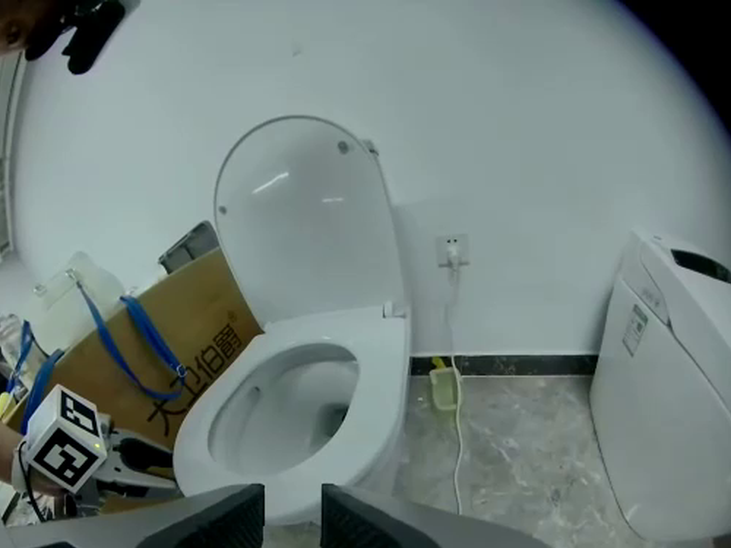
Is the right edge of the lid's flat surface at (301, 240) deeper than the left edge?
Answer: no
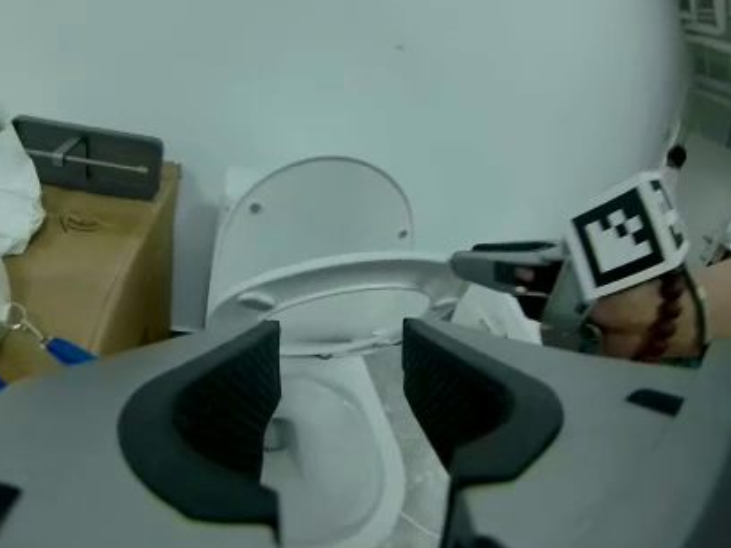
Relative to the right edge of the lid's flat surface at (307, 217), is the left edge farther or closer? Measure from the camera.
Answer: closer
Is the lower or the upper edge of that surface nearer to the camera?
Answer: the upper edge
